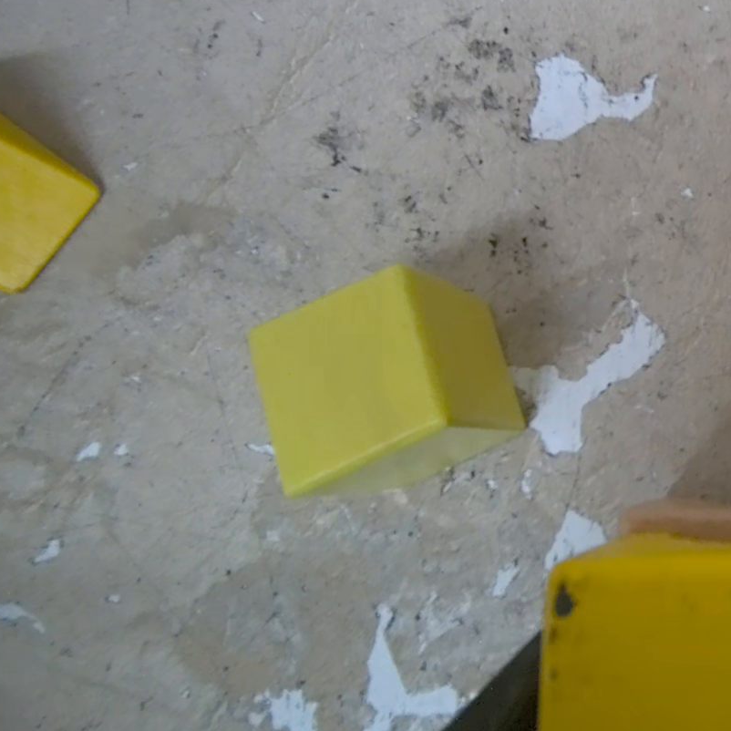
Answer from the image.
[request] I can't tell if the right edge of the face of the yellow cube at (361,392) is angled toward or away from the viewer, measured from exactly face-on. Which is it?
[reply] Toward
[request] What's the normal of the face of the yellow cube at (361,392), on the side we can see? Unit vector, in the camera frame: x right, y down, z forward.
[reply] (-0.60, -0.12, -0.79)
